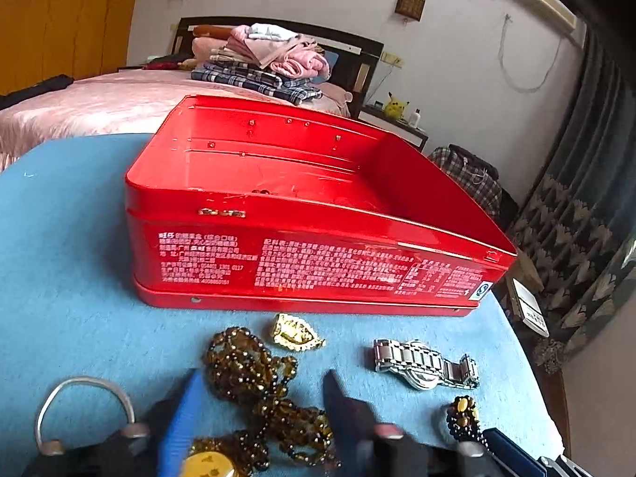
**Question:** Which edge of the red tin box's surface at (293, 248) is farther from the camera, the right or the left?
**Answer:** Right

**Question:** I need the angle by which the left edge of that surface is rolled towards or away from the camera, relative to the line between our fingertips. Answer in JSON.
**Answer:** {"direction": "towards", "degrees": 6}

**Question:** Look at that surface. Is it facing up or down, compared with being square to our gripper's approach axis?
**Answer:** Down

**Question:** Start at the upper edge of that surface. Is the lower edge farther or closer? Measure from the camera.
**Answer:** Farther

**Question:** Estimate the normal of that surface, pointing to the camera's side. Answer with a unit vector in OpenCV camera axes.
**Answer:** [0.23, 0.61, -0.76]

